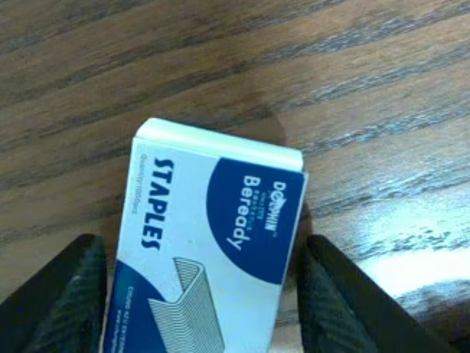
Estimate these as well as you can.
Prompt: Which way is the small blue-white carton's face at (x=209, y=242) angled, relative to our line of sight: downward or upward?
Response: Down.

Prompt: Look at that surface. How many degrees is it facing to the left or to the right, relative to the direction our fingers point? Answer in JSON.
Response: {"direction": "left", "degrees": 6}

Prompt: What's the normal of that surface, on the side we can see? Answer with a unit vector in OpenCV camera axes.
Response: x=-0.03, y=0.28, z=-0.96

